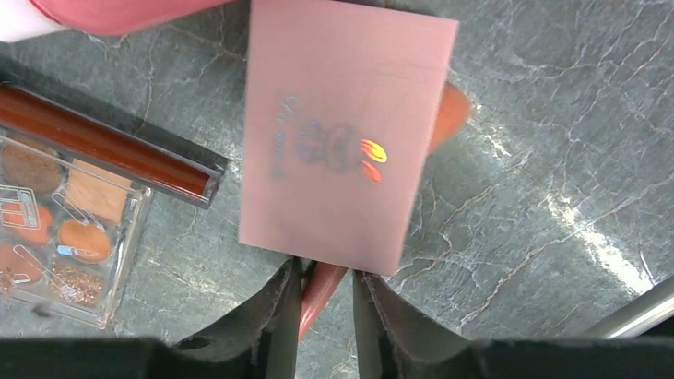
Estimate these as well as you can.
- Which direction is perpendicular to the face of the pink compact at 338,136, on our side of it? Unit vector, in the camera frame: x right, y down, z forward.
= [-0.10, 0.33, -0.94]
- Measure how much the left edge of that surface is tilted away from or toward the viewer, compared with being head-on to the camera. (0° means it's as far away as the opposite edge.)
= Away by 6 degrees.
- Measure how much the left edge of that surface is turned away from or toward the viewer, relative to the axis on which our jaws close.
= Away by 7 degrees.
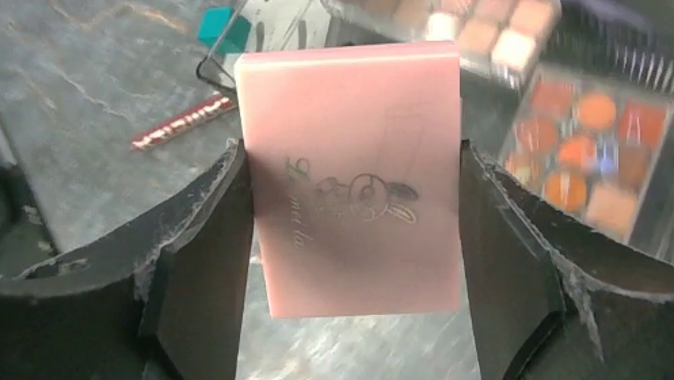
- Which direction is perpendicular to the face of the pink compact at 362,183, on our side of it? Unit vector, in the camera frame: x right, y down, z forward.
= [-0.04, 0.47, -0.88]
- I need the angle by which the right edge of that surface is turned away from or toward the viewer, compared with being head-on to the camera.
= 0 degrees.
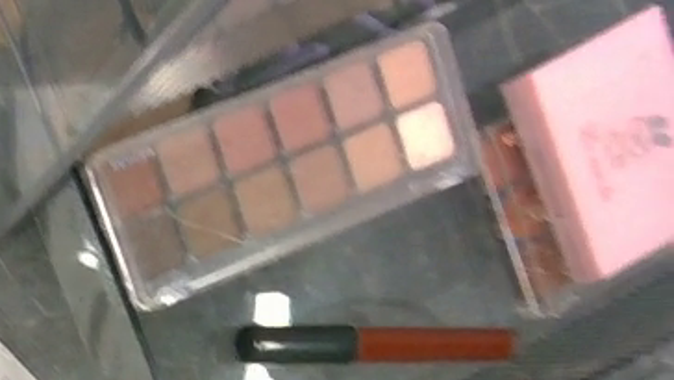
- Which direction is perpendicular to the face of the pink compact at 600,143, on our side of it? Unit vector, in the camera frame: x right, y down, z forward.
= [0.58, -0.17, -0.80]
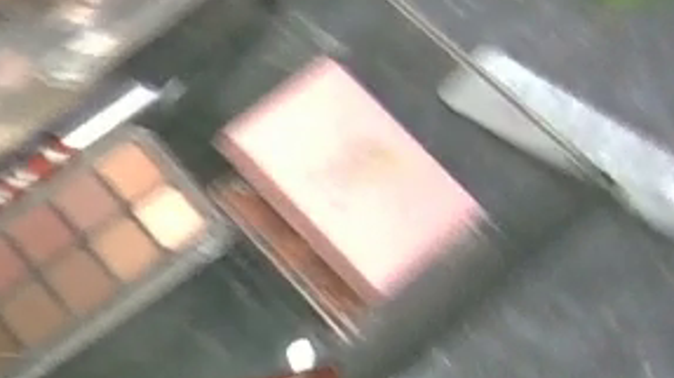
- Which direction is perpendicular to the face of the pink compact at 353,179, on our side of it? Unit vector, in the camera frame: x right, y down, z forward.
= [0.46, -0.35, -0.81]
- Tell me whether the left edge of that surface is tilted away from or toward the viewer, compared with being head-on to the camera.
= Toward.
